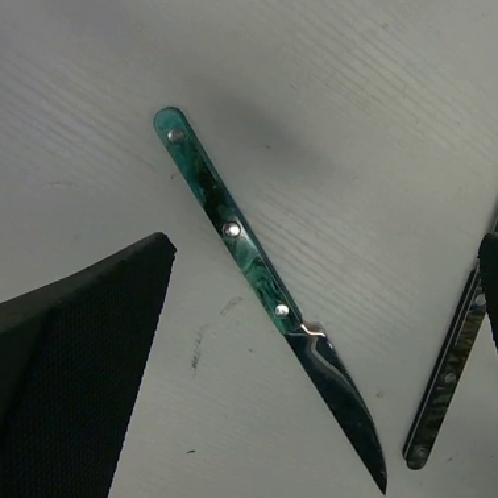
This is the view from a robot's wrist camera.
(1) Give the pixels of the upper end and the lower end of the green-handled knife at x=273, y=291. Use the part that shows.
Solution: x=159, y=111 and x=396, y=483
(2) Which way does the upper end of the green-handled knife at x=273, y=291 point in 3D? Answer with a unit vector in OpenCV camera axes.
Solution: x=-0.50, y=-0.79, z=-0.34
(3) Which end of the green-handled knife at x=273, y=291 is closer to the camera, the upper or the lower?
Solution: upper
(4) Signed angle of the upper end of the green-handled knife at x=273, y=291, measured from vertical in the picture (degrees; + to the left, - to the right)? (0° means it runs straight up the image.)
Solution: 32
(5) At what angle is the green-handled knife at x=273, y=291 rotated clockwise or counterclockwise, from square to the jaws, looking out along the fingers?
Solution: CCW by 29°
